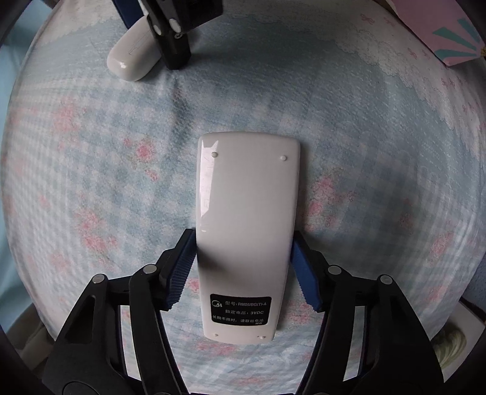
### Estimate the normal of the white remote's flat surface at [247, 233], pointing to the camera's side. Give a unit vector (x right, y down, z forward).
[-0.02, 0.15, -0.99]

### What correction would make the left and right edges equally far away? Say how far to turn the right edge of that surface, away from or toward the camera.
0°

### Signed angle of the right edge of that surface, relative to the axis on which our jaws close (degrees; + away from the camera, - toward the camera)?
-2

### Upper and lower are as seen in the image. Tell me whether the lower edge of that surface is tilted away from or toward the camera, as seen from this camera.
Away from the camera

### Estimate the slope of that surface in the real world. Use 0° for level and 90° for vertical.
2°

